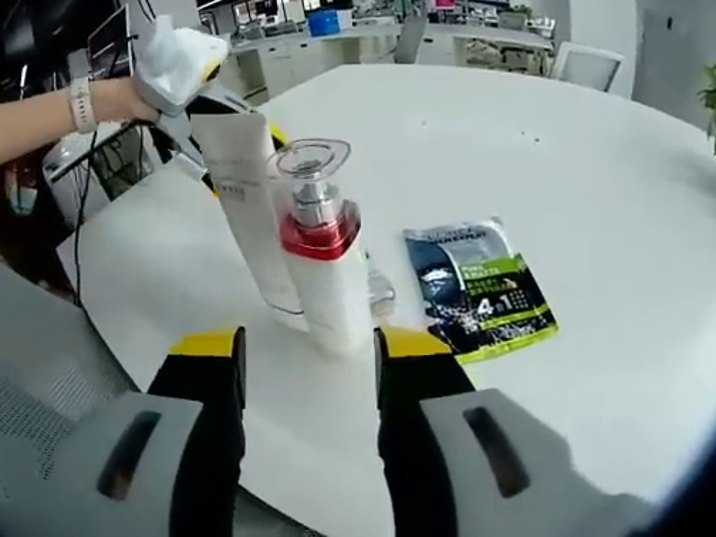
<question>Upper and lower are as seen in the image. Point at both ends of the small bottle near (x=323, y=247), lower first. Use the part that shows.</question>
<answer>(x=349, y=353) and (x=297, y=140)</answer>
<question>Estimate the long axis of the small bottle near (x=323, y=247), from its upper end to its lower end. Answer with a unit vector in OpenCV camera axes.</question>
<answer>(0.13, 0.74, 0.66)</answer>
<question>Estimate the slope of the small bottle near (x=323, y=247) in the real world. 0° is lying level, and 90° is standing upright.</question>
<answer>82 deg</answer>
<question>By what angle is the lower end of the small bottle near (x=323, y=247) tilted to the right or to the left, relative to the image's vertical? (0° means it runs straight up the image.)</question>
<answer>14 deg right</answer>
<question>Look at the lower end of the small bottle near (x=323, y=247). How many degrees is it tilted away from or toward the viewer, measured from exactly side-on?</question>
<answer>42 deg away</answer>
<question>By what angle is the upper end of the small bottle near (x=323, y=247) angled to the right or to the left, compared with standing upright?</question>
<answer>1 deg left</answer>
